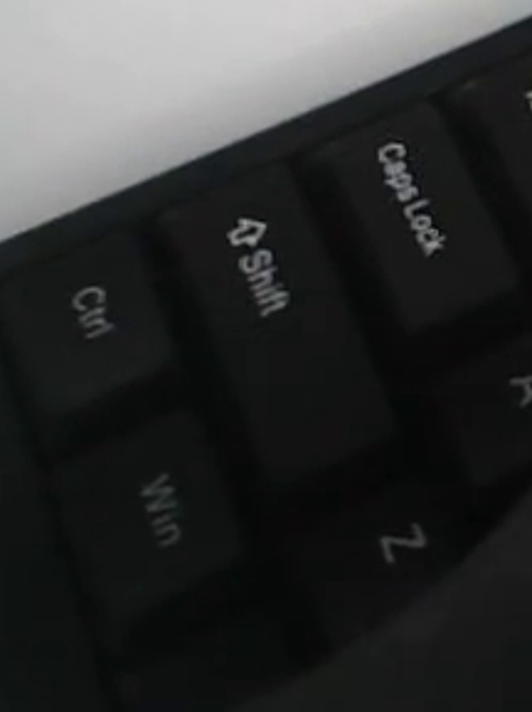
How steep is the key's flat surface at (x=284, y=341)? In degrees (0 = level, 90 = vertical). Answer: 3 deg
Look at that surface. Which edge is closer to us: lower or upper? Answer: Lower
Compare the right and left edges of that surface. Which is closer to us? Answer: Right
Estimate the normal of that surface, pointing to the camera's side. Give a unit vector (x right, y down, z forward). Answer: x=-0.28, y=-0.29, z=-0.91
